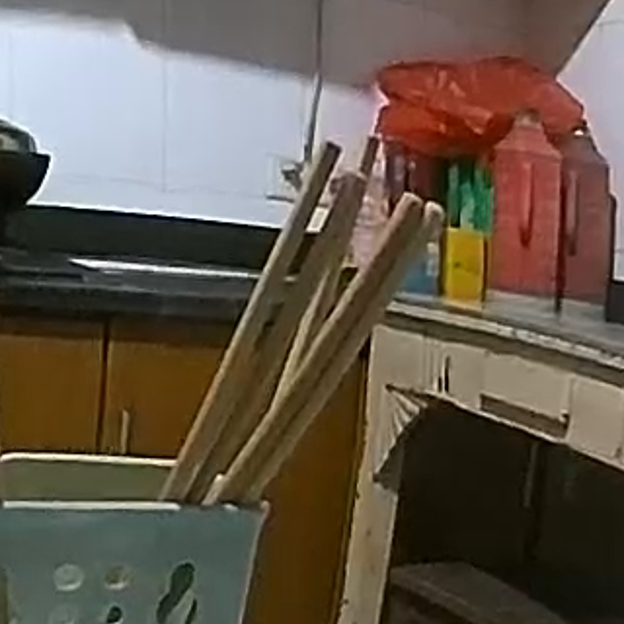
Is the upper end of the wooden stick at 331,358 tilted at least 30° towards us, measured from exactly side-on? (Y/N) N
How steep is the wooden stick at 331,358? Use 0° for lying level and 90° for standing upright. 62°.
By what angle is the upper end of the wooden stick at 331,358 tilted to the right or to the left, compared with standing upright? Right by 26°.
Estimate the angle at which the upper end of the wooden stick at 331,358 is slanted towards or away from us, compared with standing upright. Towards by 10°.
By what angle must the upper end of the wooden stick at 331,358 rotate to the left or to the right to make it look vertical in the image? Turn it left by 33°.
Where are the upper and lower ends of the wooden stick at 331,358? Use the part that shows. 427,201 and 228,511
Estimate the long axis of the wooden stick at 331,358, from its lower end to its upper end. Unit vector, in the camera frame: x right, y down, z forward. (0.54, -0.81, -0.22)
